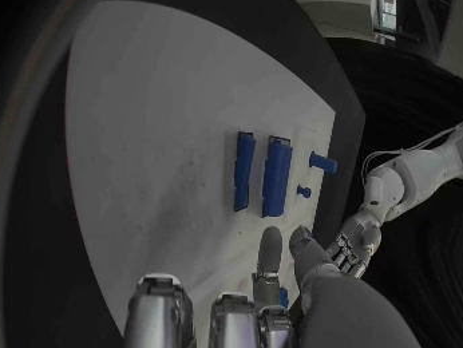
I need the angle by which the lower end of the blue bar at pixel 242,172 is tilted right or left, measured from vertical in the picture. left by 6°
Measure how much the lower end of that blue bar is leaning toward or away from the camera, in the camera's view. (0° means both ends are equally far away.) away by 14°
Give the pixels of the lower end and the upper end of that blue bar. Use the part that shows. 239,211 and 247,132
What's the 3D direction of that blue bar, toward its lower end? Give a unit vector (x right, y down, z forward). x=-0.08, y=0.97, z=0.25
